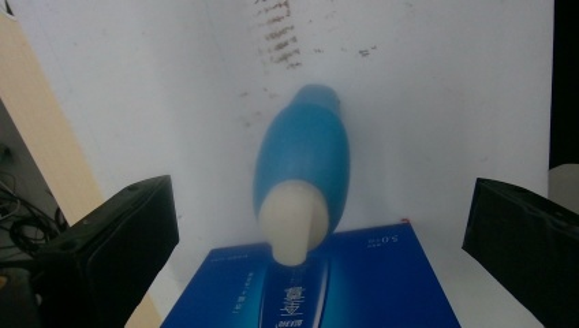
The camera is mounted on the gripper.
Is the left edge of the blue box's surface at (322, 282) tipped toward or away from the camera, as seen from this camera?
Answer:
Away
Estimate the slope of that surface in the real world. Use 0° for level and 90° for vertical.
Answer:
90°
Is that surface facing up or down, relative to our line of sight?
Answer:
Up
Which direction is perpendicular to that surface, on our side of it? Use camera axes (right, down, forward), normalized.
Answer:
x=-0.22, y=-0.93, z=-0.31
